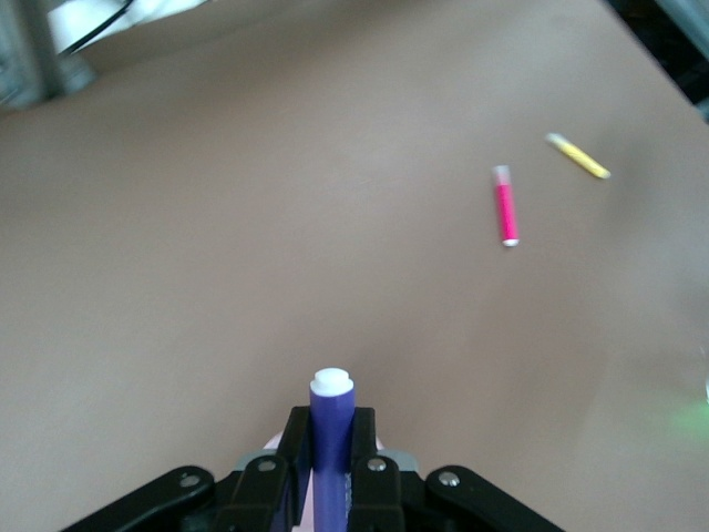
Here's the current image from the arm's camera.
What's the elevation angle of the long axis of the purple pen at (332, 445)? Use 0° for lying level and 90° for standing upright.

22 deg

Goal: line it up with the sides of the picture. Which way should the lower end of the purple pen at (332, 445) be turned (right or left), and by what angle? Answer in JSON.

{"turn": "left", "degrees": 1}

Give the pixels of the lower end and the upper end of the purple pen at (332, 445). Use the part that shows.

(333, 531) and (331, 368)

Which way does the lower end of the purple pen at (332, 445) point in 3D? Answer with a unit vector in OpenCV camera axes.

[0.01, 1.00, 0.04]

